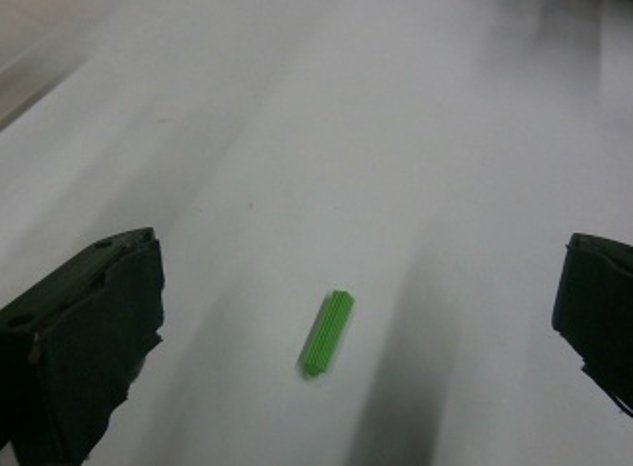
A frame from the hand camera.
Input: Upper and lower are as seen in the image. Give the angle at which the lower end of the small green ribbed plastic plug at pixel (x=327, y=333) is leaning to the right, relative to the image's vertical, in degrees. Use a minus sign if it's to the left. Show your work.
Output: Ends: lower (x=310, y=376); upper (x=344, y=291)
Result: -22
